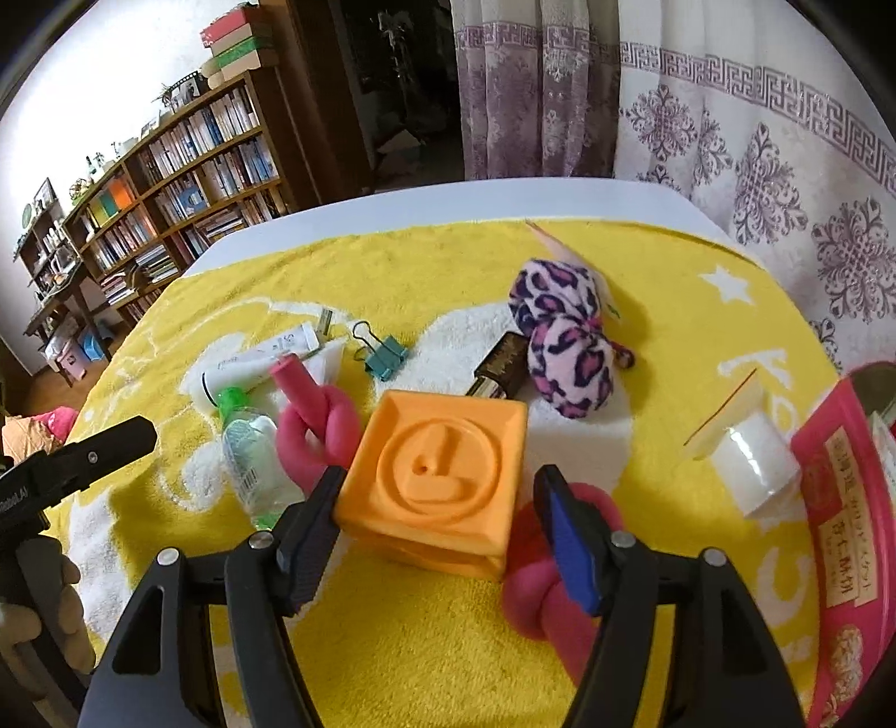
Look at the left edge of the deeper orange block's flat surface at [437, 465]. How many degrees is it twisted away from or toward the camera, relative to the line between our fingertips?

9° away

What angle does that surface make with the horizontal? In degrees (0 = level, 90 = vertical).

1°

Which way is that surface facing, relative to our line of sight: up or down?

Up

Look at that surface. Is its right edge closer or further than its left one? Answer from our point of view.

Closer

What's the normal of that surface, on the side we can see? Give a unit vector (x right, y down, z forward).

(-0.15, -0.66, -0.74)

